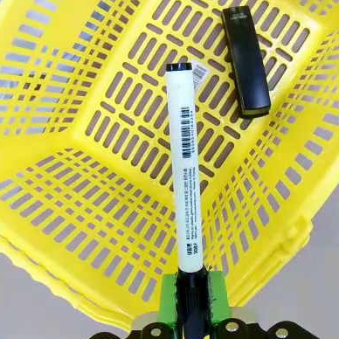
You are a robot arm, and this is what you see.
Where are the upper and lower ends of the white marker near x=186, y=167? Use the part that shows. x=180, y=63 and x=190, y=272
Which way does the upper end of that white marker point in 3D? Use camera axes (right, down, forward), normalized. (-0.06, -0.94, -0.34)
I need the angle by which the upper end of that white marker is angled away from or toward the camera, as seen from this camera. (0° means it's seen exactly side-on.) 22° toward.
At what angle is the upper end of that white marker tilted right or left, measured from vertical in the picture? 3° left.
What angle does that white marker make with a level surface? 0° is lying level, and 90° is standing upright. 8°.
